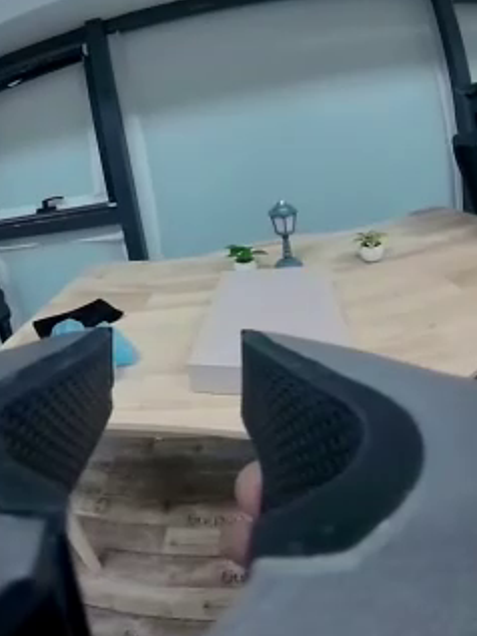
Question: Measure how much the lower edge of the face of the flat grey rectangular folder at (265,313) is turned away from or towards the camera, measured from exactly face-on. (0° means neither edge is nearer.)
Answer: 59 degrees towards

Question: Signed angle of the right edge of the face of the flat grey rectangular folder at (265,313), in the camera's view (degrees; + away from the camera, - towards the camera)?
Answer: -8

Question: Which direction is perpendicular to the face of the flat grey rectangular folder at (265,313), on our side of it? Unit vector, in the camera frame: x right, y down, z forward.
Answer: [-0.10, -0.85, -0.52]

